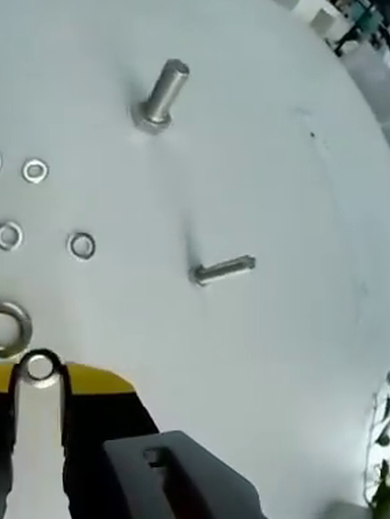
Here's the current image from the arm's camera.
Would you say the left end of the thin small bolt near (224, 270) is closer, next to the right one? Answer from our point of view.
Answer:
No.
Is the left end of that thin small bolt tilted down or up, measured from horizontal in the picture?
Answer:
Down.
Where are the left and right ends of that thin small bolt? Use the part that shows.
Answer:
(192, 279) and (255, 260)
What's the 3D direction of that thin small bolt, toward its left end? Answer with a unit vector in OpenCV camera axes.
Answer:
[-0.52, 0.18, 0.83]
